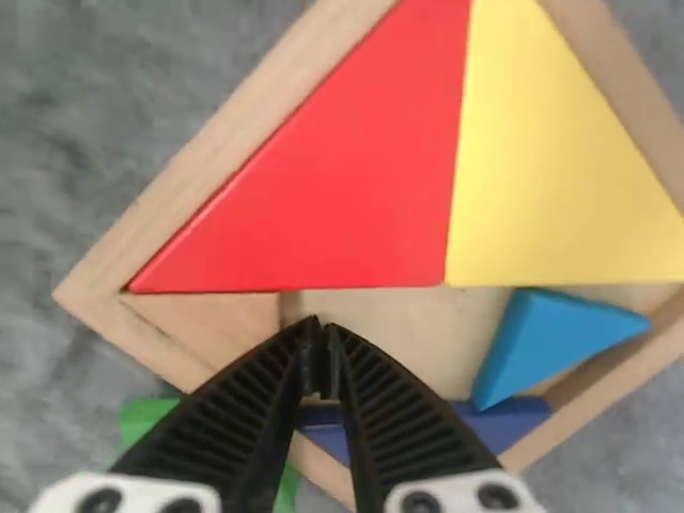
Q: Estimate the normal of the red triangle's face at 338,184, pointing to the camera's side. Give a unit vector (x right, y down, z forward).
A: x=0.10, y=0.42, z=-0.90
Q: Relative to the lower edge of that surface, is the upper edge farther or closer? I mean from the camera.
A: Closer
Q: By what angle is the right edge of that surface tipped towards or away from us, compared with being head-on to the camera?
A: Away from us by 6°
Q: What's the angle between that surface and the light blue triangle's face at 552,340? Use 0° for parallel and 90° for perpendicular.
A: 2°
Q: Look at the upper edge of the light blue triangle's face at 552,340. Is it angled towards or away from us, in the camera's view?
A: Towards us
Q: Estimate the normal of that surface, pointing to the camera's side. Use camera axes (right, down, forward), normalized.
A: x=0.07, y=0.44, z=-0.89
